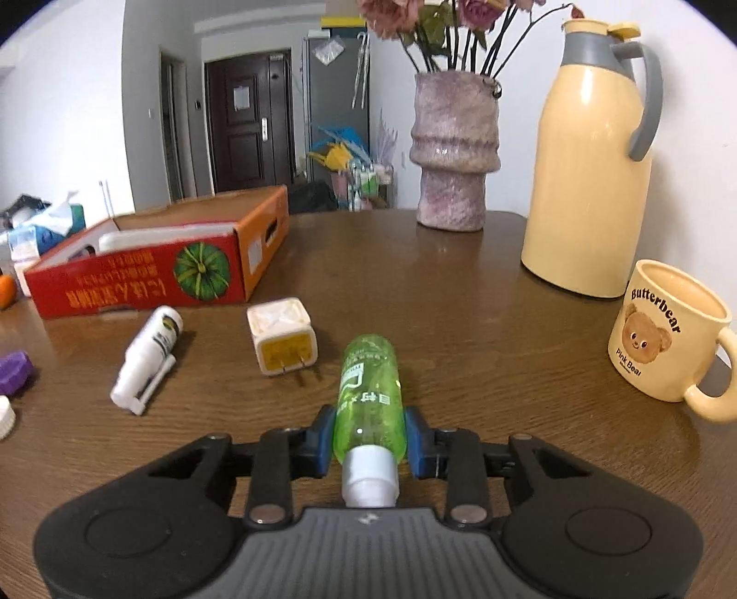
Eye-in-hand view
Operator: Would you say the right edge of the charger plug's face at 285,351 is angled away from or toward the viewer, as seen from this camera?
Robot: Away from the viewer.
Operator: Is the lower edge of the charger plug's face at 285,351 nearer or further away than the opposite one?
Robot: Further away.
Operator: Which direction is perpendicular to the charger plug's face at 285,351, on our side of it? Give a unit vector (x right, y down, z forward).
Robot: [0.39, 0.43, -0.81]
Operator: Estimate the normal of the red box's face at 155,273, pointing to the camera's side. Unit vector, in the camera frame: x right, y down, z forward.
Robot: [0.04, 0.52, -0.85]
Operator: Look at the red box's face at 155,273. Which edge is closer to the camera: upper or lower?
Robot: The upper edge.
